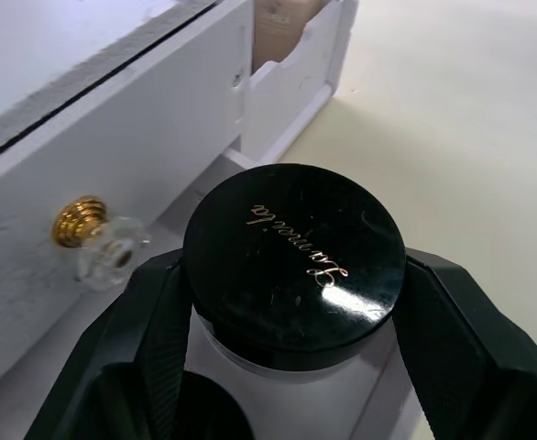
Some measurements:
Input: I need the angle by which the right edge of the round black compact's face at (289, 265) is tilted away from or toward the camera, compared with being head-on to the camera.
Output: Away by 4 degrees.
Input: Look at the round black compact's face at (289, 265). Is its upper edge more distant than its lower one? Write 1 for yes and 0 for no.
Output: 1
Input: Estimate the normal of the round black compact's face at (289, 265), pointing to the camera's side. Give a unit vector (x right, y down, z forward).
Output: [0.01, -0.57, -0.82]
